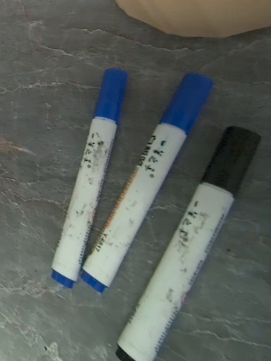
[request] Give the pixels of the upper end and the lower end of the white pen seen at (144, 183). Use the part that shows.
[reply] (200, 75) and (91, 286)
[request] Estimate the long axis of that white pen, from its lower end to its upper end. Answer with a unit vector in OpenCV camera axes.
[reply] (0.45, -0.88, 0.14)
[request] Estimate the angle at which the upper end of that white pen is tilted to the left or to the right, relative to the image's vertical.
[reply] to the right by 27°
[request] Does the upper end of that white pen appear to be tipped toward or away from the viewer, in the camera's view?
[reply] away from the viewer
